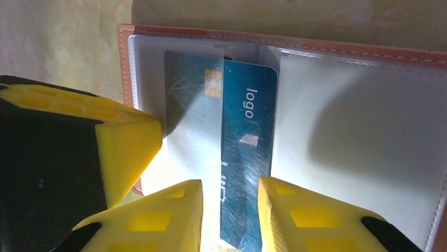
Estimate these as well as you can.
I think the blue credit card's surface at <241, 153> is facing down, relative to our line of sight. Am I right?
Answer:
Yes.
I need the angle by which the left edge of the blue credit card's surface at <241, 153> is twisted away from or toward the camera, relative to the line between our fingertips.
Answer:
Away by 26 degrees.
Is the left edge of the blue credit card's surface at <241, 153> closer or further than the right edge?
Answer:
Further.
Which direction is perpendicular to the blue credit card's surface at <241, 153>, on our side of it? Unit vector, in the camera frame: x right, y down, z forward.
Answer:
(-0.45, 0.36, -0.82)
